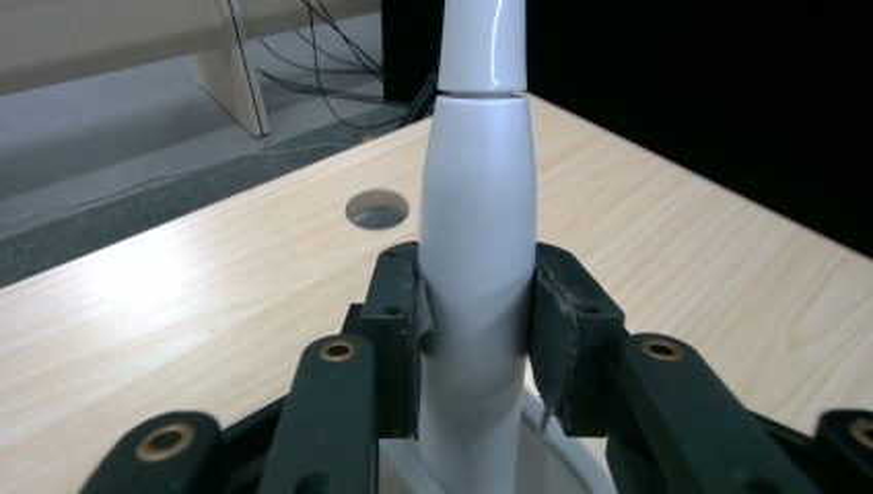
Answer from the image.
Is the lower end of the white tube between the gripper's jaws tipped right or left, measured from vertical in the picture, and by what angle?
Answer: left by 2 degrees
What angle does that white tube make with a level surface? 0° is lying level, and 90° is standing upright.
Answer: 54 degrees
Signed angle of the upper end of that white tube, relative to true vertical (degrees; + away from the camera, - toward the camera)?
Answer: 35
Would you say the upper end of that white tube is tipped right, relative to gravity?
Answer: no
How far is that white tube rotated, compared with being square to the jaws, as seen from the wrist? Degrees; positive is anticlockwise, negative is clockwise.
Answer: 0
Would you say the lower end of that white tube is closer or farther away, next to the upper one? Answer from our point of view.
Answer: farther away
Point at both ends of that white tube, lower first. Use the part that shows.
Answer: (x=469, y=493) and (x=480, y=97)
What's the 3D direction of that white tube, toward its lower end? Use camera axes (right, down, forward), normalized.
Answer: (-0.01, 0.99, 0.16)
